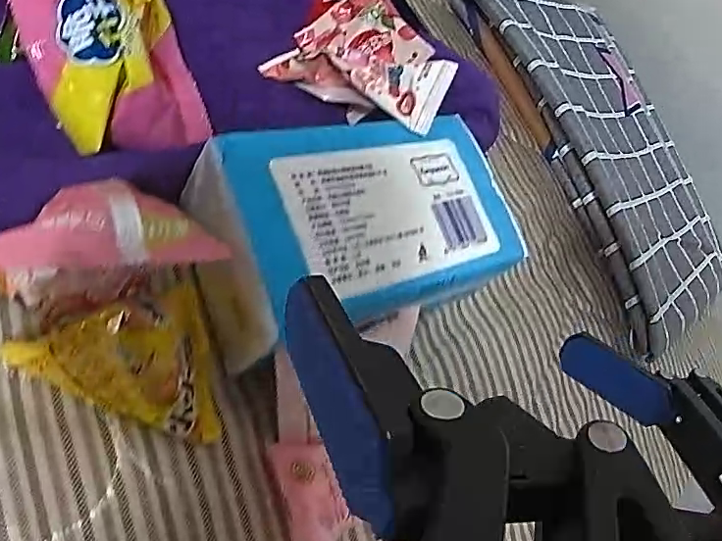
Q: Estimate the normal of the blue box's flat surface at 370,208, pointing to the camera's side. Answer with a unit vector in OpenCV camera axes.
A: x=0.53, y=-0.38, z=-0.76
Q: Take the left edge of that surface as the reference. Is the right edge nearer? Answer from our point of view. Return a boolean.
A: False
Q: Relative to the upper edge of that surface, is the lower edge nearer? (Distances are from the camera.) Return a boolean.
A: True
